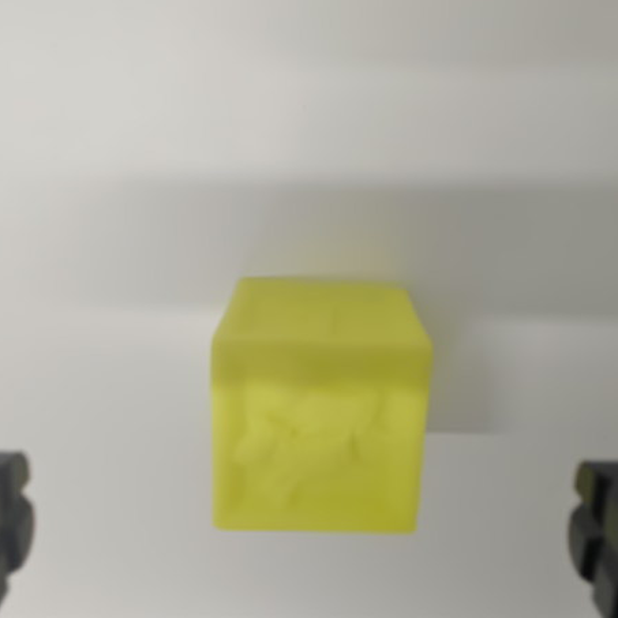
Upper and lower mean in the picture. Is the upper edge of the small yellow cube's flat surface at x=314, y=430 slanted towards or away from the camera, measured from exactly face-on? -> Towards.
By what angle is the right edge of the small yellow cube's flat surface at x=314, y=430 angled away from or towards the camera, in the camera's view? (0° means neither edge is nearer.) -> 1 deg towards.
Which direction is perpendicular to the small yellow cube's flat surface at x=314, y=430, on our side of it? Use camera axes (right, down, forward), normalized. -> [-0.02, 0.26, -0.97]
